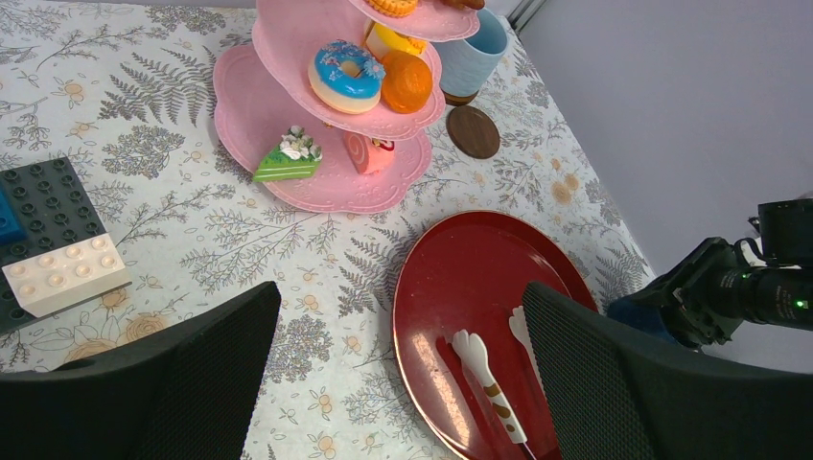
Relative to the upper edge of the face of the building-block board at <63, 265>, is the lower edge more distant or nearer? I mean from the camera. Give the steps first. Normal (right, down, forward): (0.49, -0.31, -0.82)
Result: Nearer
